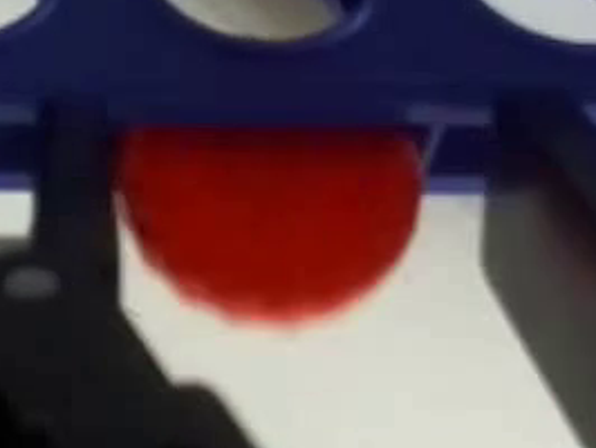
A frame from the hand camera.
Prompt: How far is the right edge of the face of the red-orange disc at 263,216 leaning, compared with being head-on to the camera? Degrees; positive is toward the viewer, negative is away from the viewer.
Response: -12

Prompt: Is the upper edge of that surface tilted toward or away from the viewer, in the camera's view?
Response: away

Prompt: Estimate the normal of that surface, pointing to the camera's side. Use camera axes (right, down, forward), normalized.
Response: x=0.19, y=-0.55, z=-0.81

